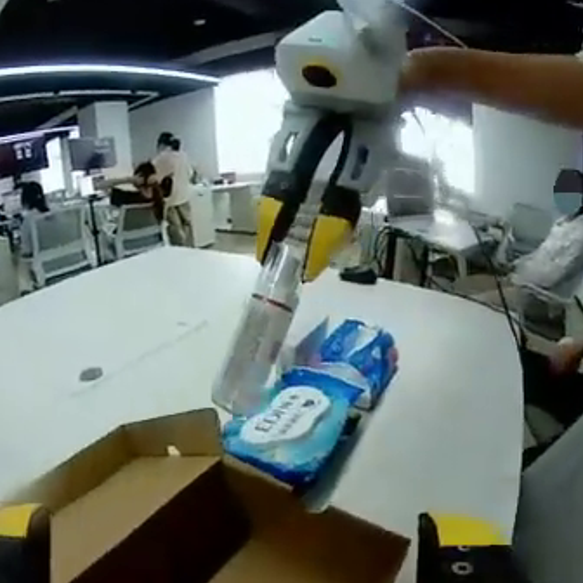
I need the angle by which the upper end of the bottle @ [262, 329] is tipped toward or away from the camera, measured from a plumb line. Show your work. Ends: upper [291, 246]; lower [231, 413]
Axis, lower to upper (right, down, forward): x=0.34, y=-0.94, z=0.07
Up: x=0.01, y=-0.94, z=-0.34
Result: 23 degrees away
